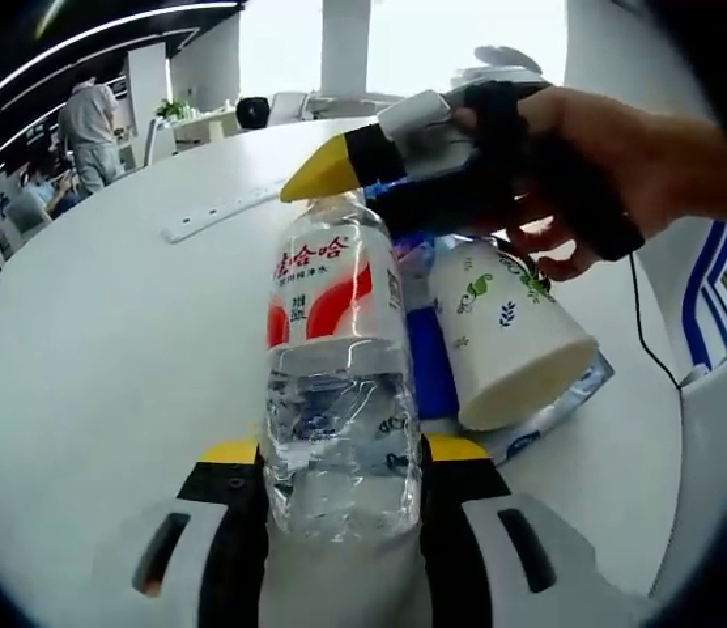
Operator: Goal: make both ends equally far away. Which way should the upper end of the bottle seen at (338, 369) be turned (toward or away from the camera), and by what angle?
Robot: Turn it toward the camera by 23°
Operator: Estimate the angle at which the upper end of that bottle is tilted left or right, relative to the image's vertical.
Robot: 0°
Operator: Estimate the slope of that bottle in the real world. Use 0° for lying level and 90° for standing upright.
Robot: 17°
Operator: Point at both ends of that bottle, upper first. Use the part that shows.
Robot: (337, 194) and (339, 542)
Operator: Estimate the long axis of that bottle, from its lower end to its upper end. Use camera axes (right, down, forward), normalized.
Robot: x=-0.05, y=-0.90, z=0.44
